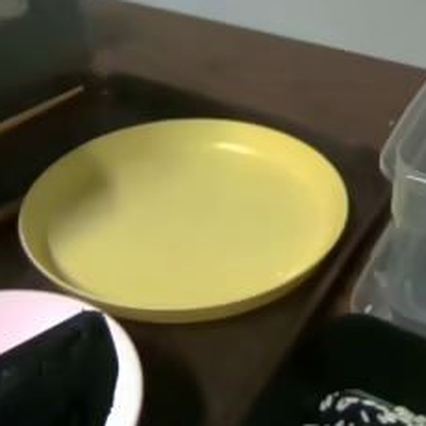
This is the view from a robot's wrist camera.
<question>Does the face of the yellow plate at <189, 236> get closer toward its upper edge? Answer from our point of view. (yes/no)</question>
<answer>No</answer>
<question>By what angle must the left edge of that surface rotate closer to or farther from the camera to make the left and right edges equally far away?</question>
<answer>Turn it 7 deg closer to the camera</answer>
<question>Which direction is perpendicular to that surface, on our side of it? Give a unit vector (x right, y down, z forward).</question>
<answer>x=-0.06, y=-0.78, z=-0.62</answer>
